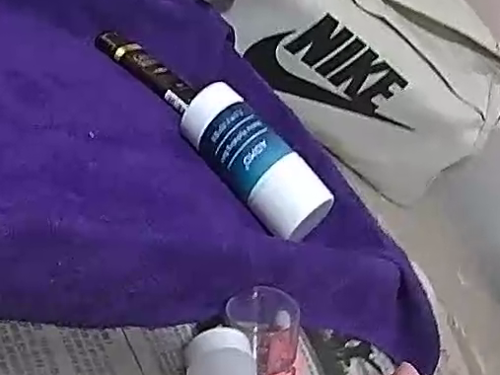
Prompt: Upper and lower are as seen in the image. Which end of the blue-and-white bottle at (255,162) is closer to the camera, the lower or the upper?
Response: Lower

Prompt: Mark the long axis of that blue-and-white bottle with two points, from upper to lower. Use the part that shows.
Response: (193,98) and (313,230)

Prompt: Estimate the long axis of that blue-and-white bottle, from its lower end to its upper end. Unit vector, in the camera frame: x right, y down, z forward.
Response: [-0.65, -0.70, 0.27]

